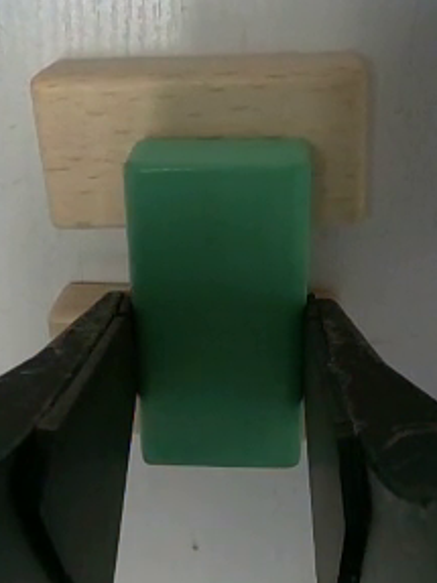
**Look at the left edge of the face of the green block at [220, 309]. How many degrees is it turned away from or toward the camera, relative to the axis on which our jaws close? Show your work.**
Normal (right, down, forward): x=-0.08, y=0.45, z=-0.89
Line between the fingertips: x=1.00, y=0.00, z=-0.05
Result: away by 2 degrees

